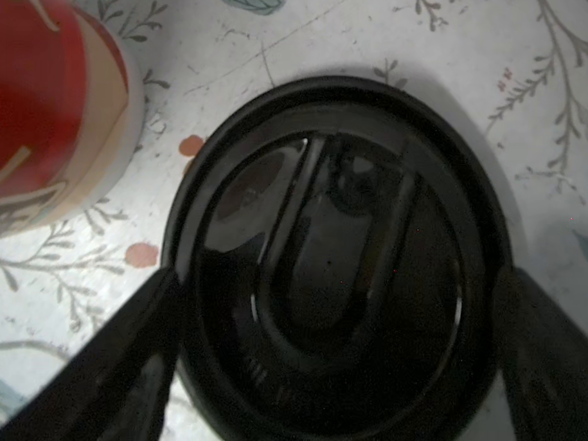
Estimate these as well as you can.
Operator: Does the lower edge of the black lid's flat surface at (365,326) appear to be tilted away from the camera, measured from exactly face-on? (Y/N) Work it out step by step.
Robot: Normal (right, down, forward): x=-0.16, y=0.13, z=-0.98
Result: Y
